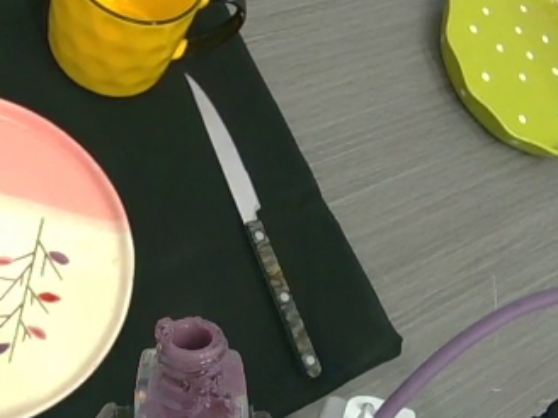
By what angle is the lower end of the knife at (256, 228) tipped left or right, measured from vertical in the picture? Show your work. Ends: lower (314, 377); upper (194, 71)
Result: Right by 21°
